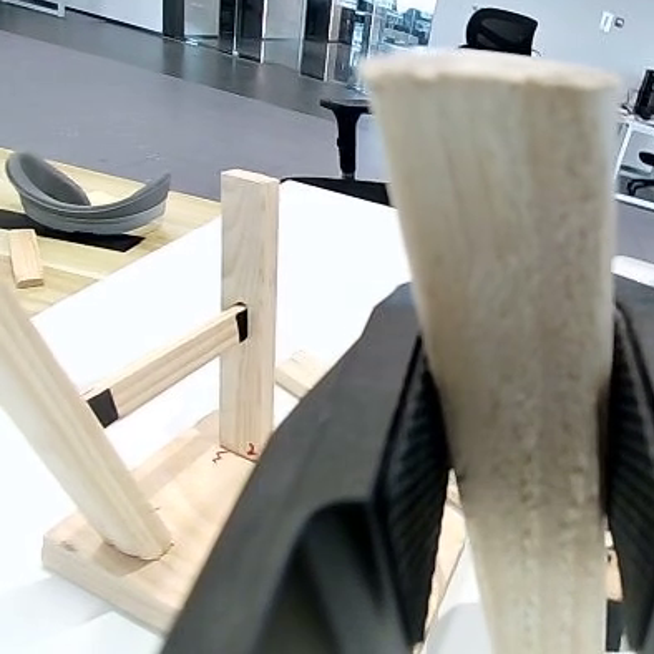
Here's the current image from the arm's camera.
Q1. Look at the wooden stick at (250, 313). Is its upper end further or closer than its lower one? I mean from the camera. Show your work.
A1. Ends: upper (252, 173); lower (248, 460)
Axis, lower to upper (right, down, forward): (0.06, -0.79, -0.61)
Result: Closer

